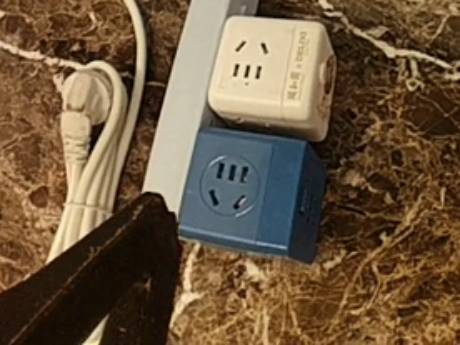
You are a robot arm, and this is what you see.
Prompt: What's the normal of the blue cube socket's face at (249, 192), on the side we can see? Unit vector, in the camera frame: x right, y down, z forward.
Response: (-0.34, -0.24, -0.91)

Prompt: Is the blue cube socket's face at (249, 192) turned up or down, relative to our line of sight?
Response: Up

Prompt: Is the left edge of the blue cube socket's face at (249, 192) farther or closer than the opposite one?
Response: Farther

